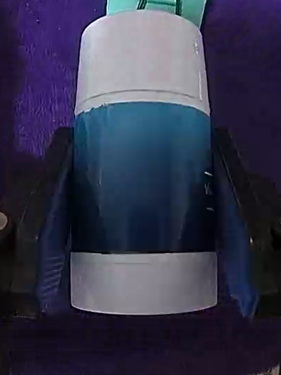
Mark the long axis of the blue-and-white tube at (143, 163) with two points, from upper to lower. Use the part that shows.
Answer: (143, 11) and (143, 315)
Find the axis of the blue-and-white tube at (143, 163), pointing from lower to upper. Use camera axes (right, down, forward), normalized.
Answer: (0.00, -1.00, 0.10)
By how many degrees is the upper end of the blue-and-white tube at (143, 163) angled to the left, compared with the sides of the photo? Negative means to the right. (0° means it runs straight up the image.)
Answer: 0
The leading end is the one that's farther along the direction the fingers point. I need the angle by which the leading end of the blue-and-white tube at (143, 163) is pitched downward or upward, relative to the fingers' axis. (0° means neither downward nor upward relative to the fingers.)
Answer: upward by 48 deg
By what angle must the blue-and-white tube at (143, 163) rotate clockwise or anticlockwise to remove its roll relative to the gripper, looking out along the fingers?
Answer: 0 deg
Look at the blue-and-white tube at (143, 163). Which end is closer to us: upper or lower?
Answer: the lower end
